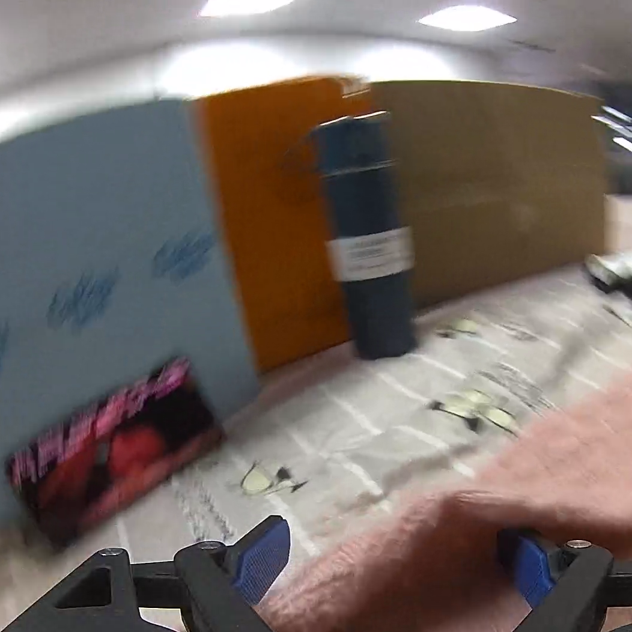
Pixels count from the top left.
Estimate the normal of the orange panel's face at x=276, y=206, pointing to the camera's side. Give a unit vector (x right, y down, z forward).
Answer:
x=0.33, y=0.22, z=-0.92
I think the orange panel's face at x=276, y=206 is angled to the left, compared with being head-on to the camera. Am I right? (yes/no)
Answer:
No.
